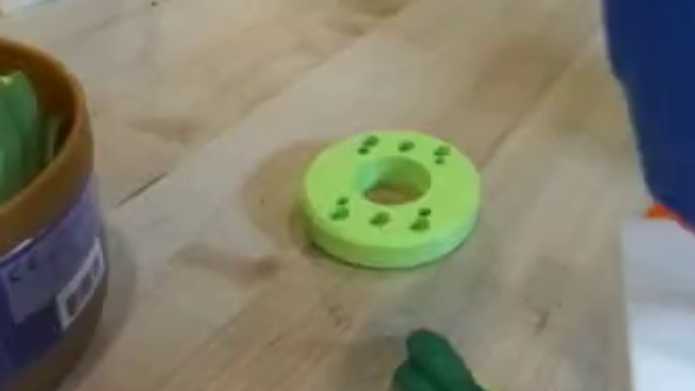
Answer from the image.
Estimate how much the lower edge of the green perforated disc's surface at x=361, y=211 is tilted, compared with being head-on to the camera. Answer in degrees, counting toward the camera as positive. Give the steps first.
Normal (right, down, forward): x=-0.03, y=-0.73, z=-0.68
Result: 46
